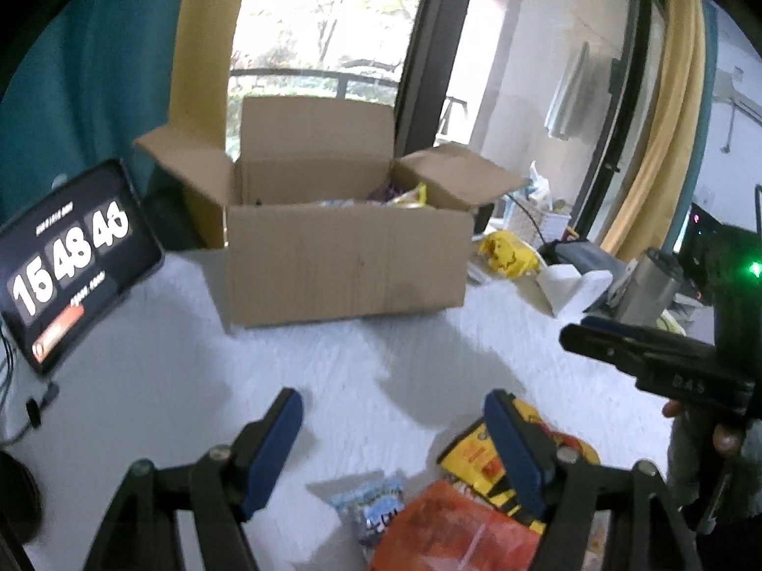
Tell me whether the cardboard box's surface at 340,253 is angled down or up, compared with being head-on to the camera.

down

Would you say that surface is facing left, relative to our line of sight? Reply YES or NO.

NO

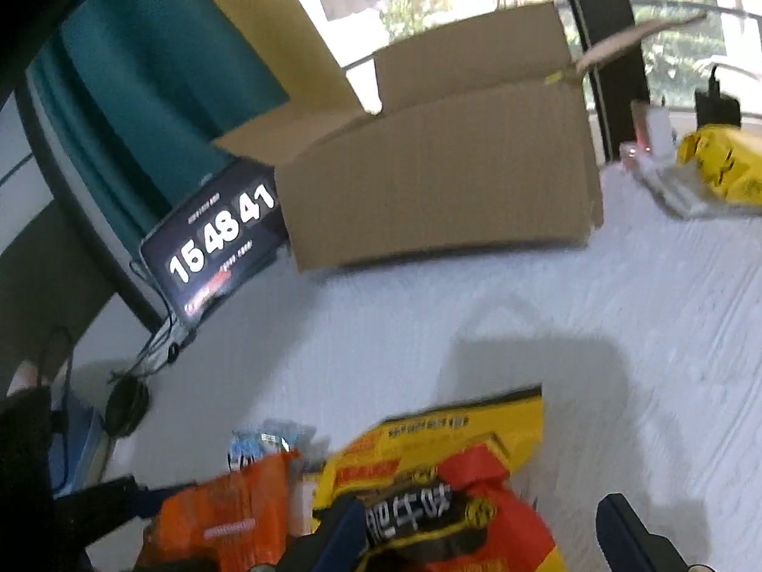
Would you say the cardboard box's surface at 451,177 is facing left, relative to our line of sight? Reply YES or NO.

YES

